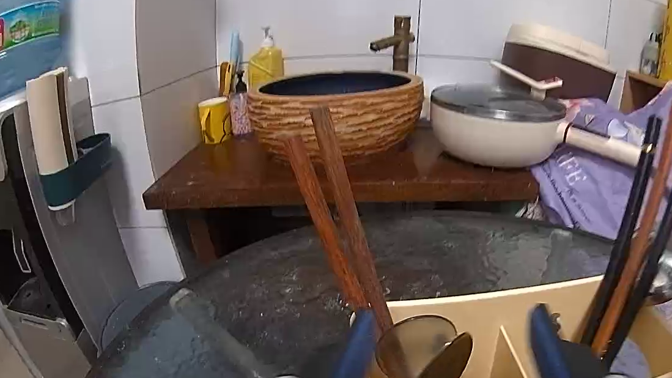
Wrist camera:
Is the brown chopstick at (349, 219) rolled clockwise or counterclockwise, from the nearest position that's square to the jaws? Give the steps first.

Ends: lower (386, 331); upper (319, 106)
Axis, upper to lower (right, down, forward): x=0.28, y=0.94, z=0.18
Fingers: x=0.29, y=-0.20, z=0.94
Result: counterclockwise

